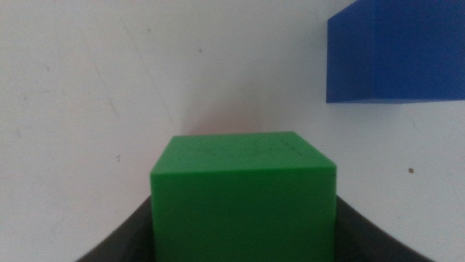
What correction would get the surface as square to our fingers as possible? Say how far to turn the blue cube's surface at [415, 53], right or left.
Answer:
Turn it left by 7°
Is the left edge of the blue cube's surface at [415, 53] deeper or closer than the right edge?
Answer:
Closer
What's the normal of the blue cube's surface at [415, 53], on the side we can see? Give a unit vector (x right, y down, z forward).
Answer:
[0.11, 0.04, -0.99]
